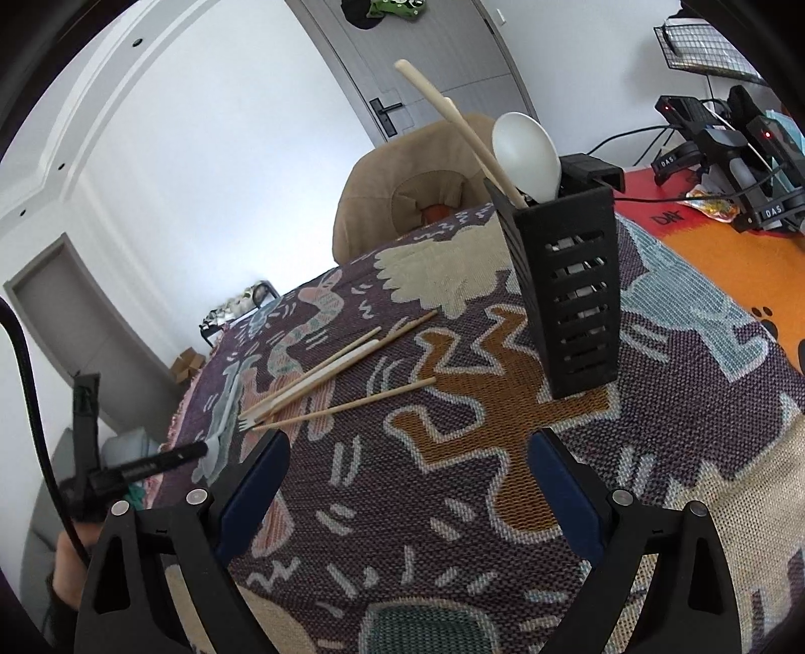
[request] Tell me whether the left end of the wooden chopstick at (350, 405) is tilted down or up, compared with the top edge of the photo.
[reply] Down.
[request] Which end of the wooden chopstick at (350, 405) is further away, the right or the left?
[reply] Left.
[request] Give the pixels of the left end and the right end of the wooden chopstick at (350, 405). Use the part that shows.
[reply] (265, 428) and (436, 379)
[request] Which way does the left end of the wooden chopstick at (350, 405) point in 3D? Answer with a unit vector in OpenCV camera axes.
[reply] [-0.91, 0.33, 0.24]
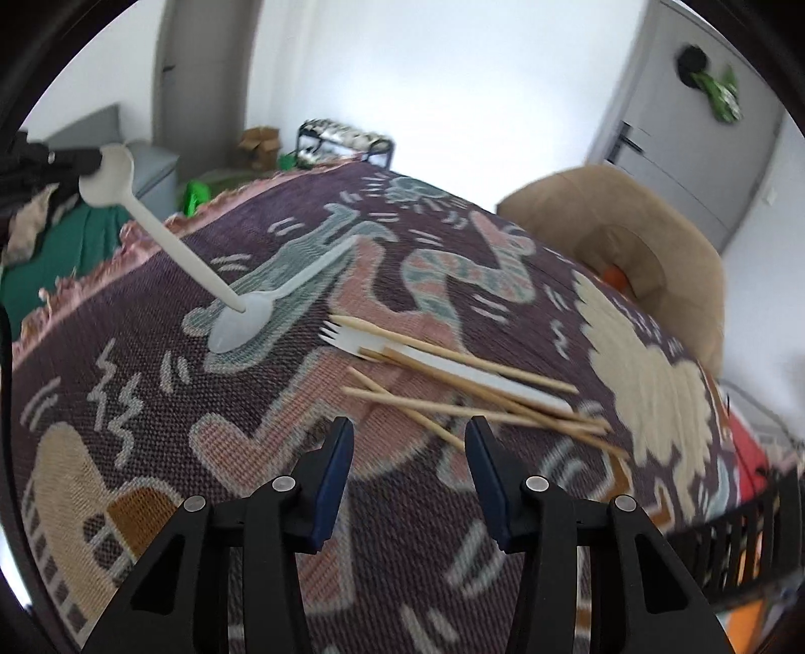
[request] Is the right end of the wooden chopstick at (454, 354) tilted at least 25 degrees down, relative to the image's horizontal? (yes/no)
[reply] No.
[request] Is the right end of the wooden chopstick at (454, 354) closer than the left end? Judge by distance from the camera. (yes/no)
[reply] No.
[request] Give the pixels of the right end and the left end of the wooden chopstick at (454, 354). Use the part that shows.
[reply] (578, 392) and (329, 317)
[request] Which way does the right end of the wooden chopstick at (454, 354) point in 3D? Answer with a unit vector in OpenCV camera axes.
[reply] [0.95, 0.29, 0.09]
